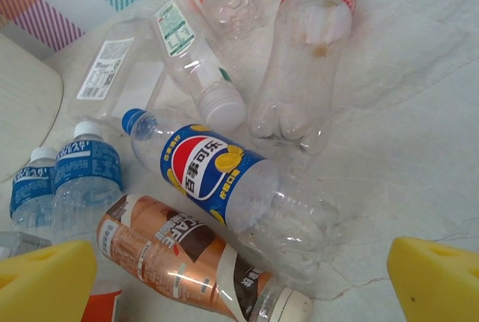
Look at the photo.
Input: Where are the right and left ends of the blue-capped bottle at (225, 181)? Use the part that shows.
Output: (328, 252) and (127, 112)
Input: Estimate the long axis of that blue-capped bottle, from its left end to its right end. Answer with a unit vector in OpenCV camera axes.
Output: x=0.71, y=0.43, z=-0.56
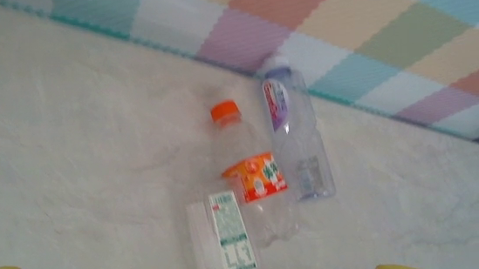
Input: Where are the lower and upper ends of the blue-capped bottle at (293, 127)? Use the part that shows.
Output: (311, 199) and (274, 55)
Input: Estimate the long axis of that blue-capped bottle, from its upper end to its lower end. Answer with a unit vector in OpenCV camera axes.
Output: x=0.21, y=0.94, z=-0.27
